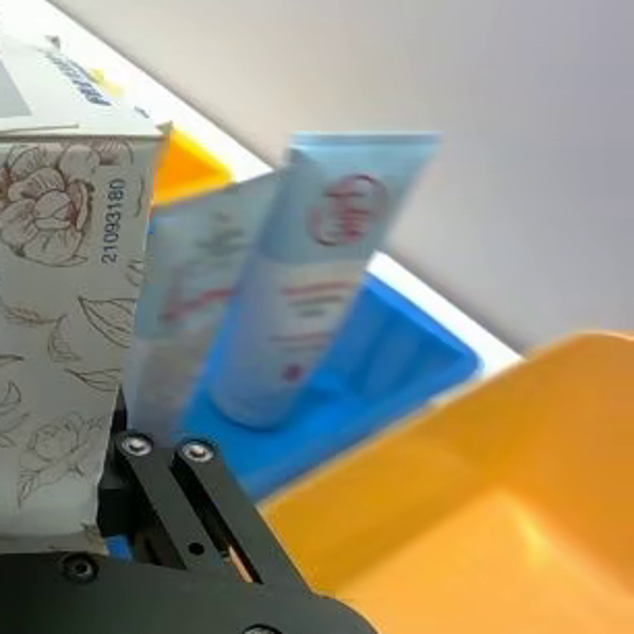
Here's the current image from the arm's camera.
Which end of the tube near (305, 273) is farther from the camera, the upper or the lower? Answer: The lower end.
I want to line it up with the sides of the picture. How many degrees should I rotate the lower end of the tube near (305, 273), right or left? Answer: Turn it 24° right.
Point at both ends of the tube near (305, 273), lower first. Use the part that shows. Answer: (237, 421) and (377, 114)
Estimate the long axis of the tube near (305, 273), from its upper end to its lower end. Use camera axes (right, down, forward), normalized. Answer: [-0.34, 0.75, 0.57]
